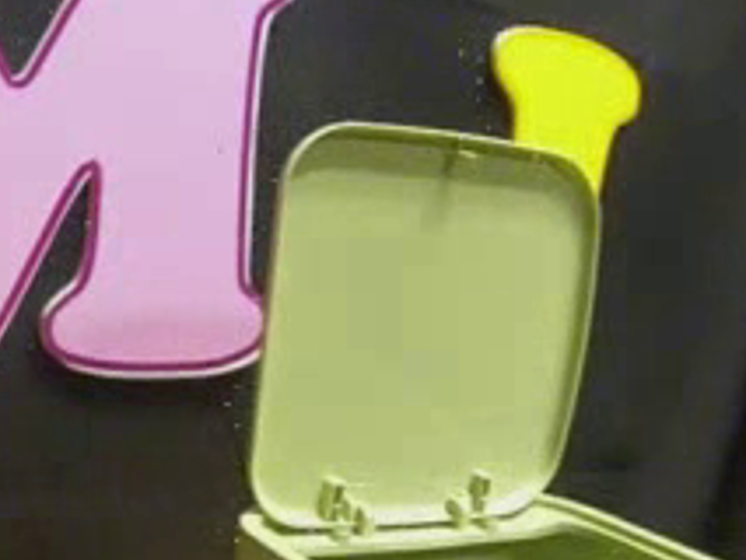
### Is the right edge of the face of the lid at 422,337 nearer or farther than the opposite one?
Farther.

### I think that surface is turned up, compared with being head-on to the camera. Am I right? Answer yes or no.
No.

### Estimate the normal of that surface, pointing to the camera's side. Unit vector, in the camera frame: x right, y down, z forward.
[0.60, 0.12, -0.79]

